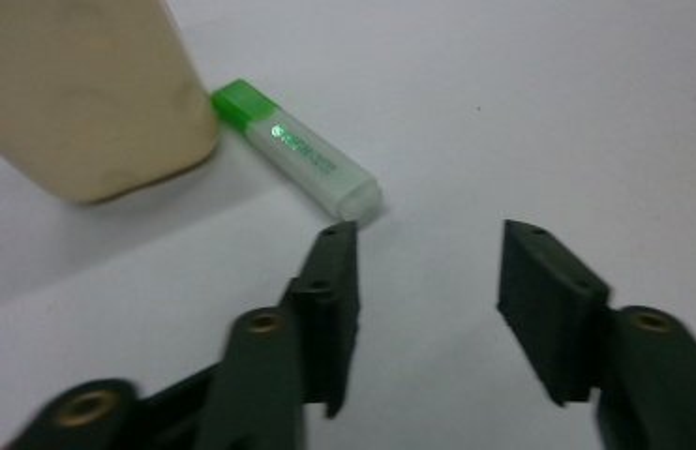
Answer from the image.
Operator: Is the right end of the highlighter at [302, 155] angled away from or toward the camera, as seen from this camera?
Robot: Toward
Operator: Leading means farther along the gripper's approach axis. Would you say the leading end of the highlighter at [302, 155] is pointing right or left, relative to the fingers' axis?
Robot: Left
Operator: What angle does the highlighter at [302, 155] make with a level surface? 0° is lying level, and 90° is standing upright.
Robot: 0 deg
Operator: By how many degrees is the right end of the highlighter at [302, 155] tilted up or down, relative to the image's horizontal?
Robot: Down by 39 deg
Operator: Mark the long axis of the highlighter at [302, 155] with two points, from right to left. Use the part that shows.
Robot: [376, 216] and [218, 87]
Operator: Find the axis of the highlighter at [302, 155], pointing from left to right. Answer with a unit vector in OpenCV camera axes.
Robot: [0.65, 0.57, -0.50]
